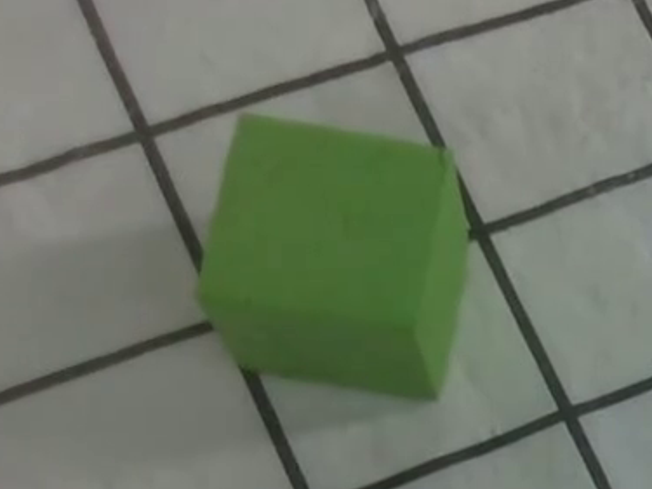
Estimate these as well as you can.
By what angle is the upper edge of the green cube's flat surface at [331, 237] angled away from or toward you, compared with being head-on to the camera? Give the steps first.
Normal (right, down, forward): x=-0.15, y=-0.42, z=-0.90
Result: Away from me by 25°.
